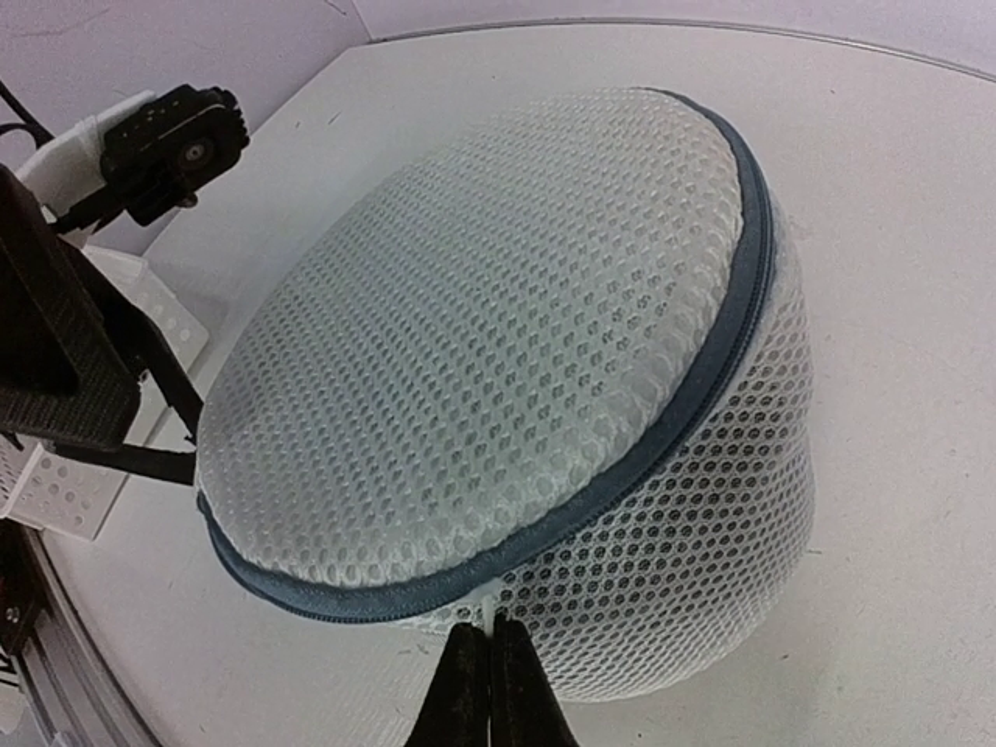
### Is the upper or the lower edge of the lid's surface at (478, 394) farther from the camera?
upper

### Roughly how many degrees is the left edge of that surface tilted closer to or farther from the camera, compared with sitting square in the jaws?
27 degrees farther

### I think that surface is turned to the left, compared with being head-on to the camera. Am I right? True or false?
true

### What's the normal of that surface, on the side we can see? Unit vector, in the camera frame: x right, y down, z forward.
(-0.45, -0.50, -0.74)

